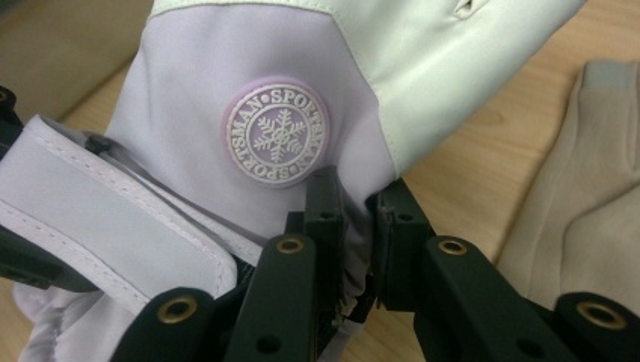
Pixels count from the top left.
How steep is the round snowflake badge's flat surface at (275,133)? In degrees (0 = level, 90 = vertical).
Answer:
45 deg
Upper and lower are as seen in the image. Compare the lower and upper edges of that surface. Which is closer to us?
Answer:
upper
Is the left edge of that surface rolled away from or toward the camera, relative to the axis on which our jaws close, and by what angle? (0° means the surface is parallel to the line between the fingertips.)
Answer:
8 deg toward
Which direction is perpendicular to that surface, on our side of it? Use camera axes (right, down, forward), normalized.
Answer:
x=0.14, y=0.28, z=-0.95
